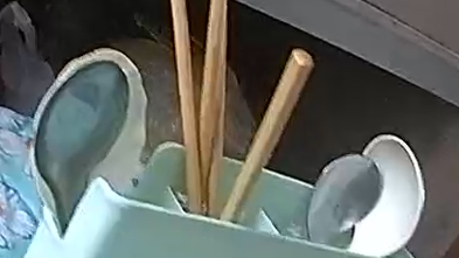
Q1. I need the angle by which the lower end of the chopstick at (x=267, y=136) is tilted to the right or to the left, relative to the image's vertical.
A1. To the left by 25°.

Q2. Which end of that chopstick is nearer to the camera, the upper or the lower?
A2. The upper end.

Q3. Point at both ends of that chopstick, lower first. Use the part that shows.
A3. (x=226, y=221) and (x=305, y=51)

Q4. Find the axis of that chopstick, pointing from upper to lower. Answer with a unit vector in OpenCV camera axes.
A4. [-0.26, 0.64, 0.72]

